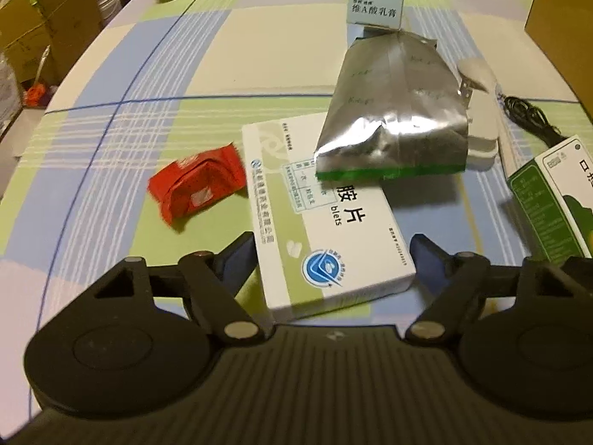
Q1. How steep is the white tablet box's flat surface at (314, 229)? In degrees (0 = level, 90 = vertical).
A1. 2 degrees.

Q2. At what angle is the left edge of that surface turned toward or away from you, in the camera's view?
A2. Away from me by 3 degrees.

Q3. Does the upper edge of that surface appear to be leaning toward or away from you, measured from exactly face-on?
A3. Away from me.

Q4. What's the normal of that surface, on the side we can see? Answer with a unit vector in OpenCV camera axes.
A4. x=-0.09, y=-0.47, z=-0.88

